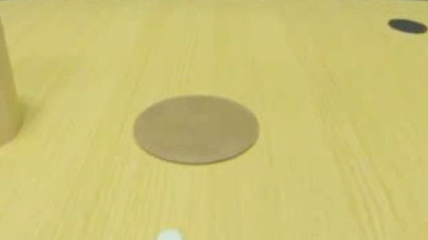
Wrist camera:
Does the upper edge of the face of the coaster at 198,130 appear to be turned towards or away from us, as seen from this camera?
away from us
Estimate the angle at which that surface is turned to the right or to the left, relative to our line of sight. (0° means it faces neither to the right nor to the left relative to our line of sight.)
to the right by 1°
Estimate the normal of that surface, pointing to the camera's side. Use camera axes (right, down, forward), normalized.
(0.03, -0.84, -0.55)
